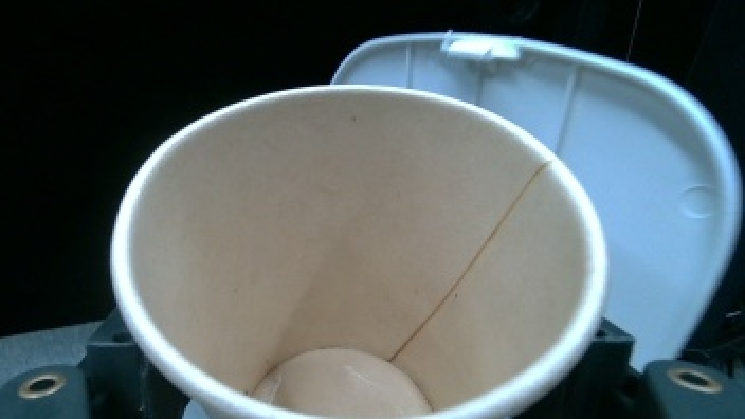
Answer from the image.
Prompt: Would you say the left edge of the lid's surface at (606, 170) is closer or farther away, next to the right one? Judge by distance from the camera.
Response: Farther away

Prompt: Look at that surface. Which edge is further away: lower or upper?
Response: Lower

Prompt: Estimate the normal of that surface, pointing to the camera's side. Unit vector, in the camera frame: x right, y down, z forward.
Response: (-0.74, 0.26, -0.62)

